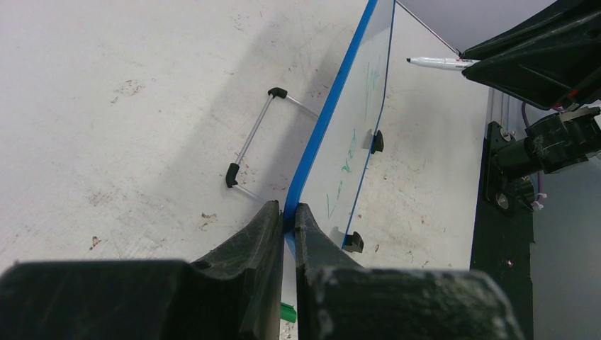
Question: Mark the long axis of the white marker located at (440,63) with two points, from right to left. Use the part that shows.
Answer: (477,65) and (406,61)

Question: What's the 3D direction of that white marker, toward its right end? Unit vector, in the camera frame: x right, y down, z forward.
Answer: x=1.00, y=0.05, z=0.02

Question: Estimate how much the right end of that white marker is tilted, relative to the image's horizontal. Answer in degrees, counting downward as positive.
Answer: 4

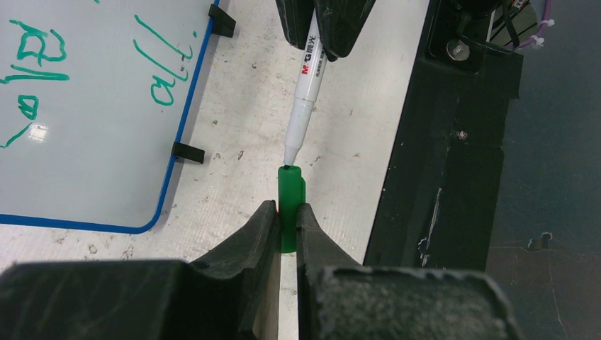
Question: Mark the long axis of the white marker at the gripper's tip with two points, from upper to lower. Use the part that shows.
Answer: (323,14) and (289,165)

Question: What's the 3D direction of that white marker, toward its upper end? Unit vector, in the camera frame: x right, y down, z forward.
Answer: x=0.22, y=-0.92, z=-0.31

